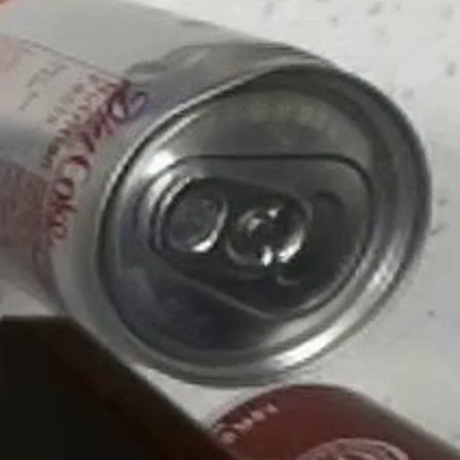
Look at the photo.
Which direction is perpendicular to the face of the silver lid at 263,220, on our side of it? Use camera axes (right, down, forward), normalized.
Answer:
x=0.51, y=0.30, z=-0.81
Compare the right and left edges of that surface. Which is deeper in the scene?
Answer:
The right edge.
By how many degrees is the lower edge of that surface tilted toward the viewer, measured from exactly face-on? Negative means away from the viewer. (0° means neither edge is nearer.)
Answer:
-20
